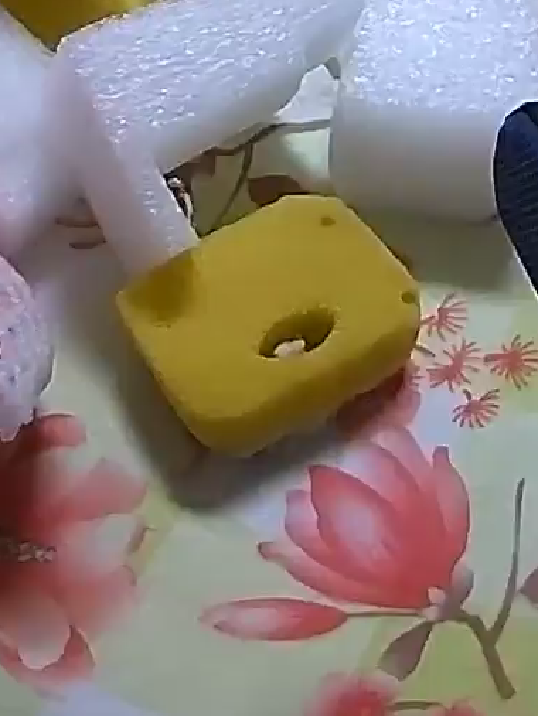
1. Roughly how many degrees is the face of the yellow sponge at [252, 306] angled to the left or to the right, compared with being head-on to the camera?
2 degrees left
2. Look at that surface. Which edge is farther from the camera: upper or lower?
upper
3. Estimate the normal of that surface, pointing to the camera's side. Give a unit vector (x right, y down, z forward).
(-0.01, -0.44, -0.90)
